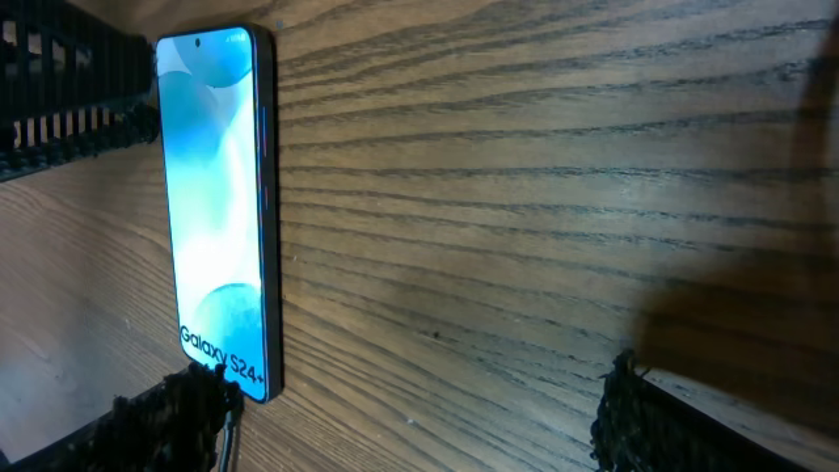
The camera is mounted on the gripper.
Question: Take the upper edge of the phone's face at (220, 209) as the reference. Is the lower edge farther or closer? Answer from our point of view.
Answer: farther

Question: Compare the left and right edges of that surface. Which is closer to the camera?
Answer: right

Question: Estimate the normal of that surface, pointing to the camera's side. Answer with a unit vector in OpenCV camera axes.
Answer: [-0.55, 0.18, -0.81]

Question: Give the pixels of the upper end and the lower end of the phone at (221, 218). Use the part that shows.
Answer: (210, 20) and (234, 408)

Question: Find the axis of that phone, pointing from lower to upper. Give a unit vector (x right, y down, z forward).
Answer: [0.05, -0.97, -0.25]

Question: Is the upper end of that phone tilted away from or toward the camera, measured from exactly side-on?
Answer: toward

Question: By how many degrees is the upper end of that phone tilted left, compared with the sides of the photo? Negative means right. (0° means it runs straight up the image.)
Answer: 4

